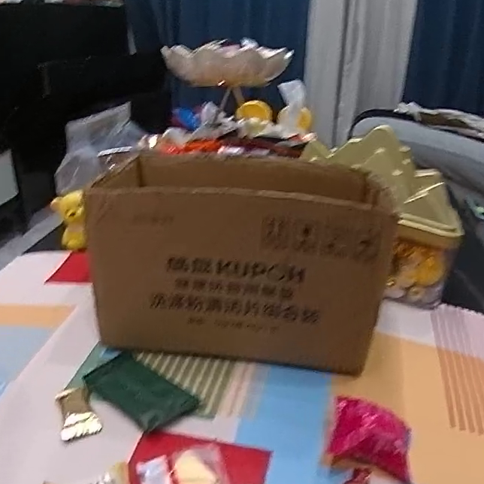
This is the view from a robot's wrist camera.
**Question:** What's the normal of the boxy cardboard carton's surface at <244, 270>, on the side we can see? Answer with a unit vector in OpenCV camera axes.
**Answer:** x=-0.13, y=0.38, z=-0.92

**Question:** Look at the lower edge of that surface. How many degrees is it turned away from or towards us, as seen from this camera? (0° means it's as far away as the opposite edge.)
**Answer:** 26 deg away.

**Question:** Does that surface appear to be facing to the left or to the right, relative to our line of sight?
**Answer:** Left.

